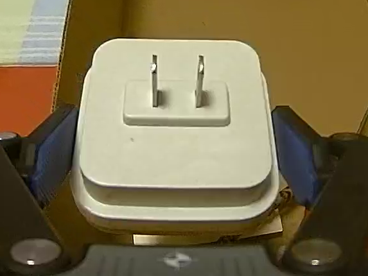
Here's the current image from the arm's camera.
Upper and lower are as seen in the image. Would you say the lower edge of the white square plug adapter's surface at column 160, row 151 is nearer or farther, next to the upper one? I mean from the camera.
nearer
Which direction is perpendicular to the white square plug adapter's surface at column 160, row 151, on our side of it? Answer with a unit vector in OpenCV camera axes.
x=0.03, y=-0.59, z=-0.81
